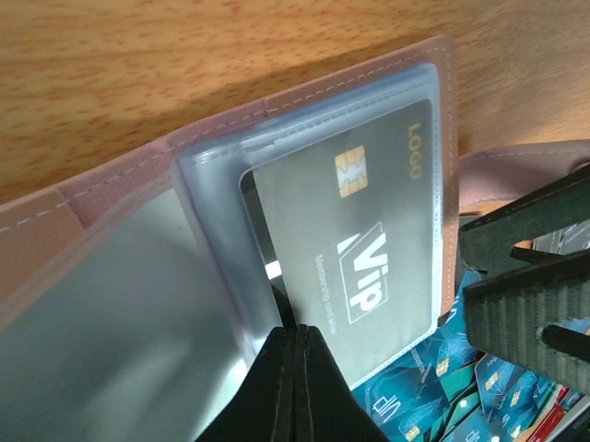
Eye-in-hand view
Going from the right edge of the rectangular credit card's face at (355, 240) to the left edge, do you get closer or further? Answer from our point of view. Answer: Closer
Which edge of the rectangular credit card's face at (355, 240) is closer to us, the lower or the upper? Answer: Upper
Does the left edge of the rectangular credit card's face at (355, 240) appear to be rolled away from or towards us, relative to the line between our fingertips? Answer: Towards
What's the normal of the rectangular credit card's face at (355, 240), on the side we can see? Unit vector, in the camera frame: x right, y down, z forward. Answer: (0.51, 0.35, -0.79)
